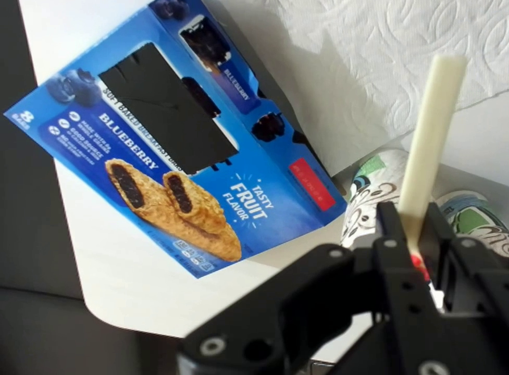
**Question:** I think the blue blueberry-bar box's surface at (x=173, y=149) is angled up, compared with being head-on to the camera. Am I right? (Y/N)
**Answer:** N

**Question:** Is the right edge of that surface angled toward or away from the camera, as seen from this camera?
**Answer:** toward

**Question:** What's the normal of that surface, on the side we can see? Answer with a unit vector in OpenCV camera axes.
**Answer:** (-0.18, 0.59, -0.79)

